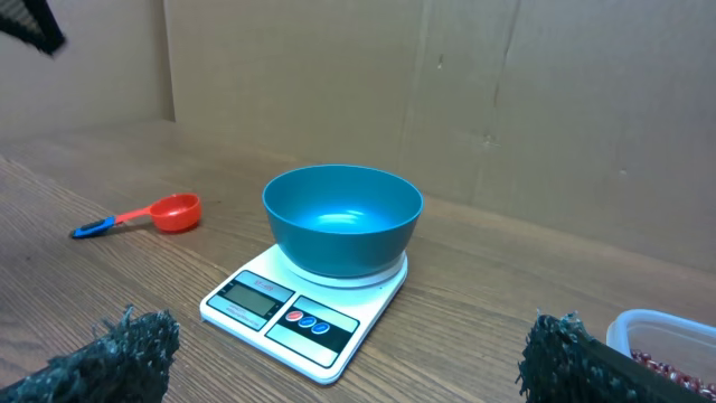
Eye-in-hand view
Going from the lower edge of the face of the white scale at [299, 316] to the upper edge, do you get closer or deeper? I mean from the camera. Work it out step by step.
Normal (right, down, forward): [0.02, -0.85, -0.52]
Result: Deeper.
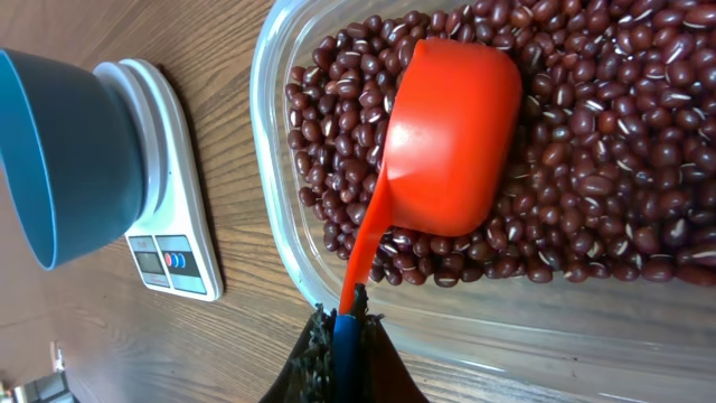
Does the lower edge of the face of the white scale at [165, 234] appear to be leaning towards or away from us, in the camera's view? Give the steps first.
Normal (right, down, forward): [-0.59, 0.28, -0.76]
Result: Away.
